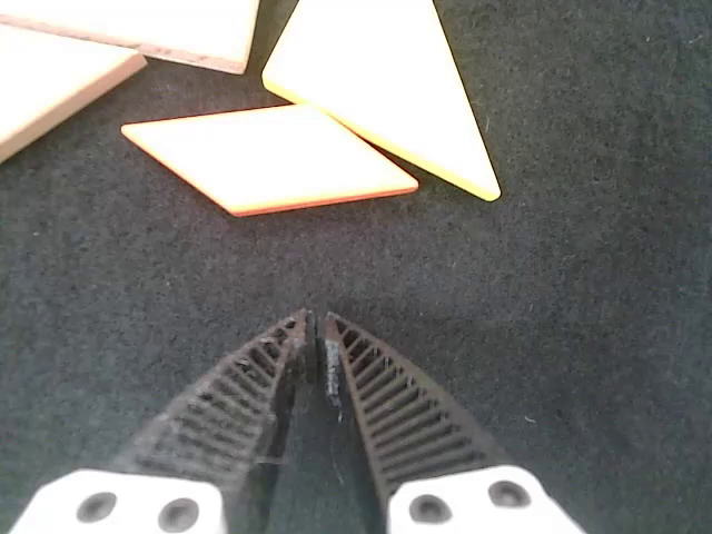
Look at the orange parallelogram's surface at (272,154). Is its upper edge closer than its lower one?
No

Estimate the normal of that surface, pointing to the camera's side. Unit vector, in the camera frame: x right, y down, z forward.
[0.13, -0.10, -0.99]

